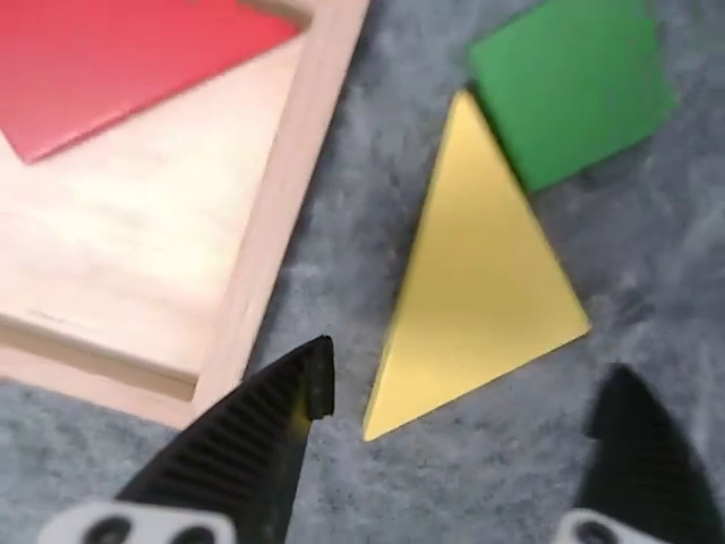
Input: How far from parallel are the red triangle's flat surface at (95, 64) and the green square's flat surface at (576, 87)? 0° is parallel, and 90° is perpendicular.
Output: 4 degrees
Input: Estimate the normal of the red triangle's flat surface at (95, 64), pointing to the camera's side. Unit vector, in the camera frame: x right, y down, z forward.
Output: [0.01, 0.37, -0.93]
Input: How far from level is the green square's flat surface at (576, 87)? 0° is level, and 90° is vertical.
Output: 3 degrees
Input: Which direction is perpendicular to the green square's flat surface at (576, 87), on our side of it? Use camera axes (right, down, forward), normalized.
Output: [0.04, 0.30, -0.95]
